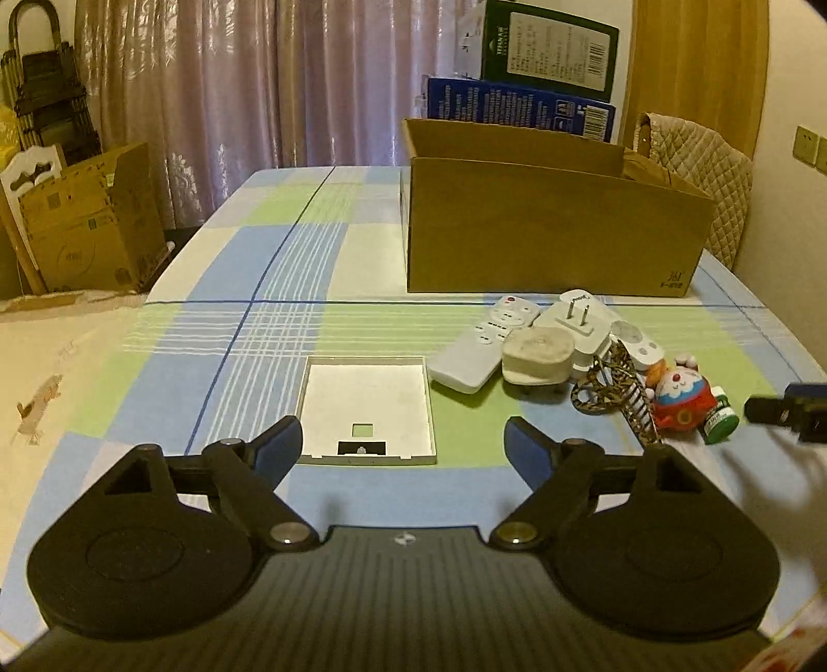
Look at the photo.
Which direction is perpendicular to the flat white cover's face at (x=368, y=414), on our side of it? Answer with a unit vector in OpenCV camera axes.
x=0.03, y=-0.79, z=-0.62

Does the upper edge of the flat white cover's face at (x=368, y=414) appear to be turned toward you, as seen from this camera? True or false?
false

